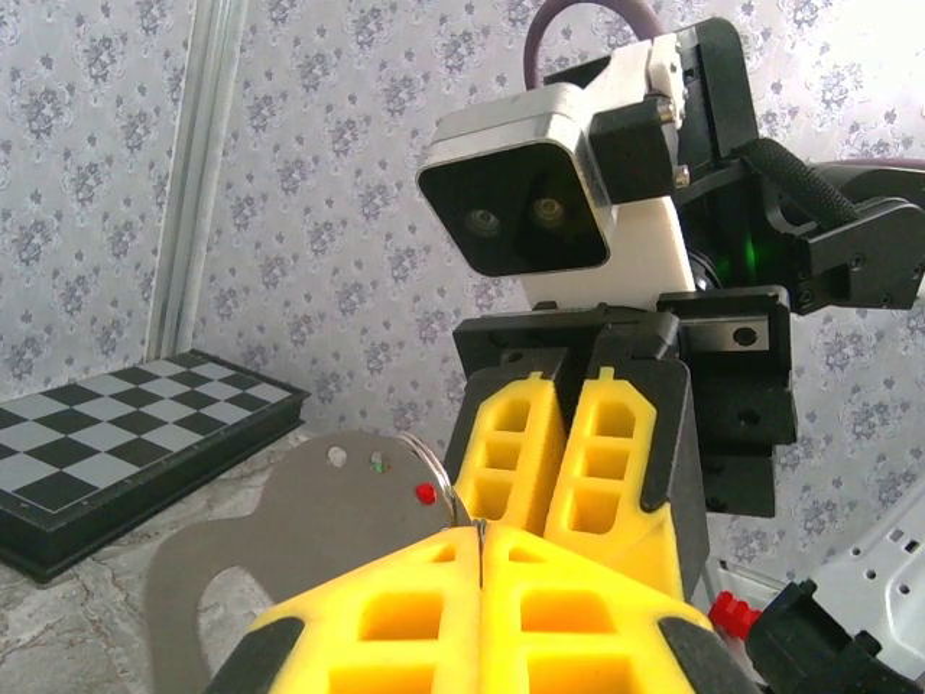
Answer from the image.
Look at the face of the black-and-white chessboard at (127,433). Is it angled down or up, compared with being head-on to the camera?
Up
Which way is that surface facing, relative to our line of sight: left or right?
Right
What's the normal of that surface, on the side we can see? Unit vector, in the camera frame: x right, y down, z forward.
x=0.27, y=-0.93, z=-0.26
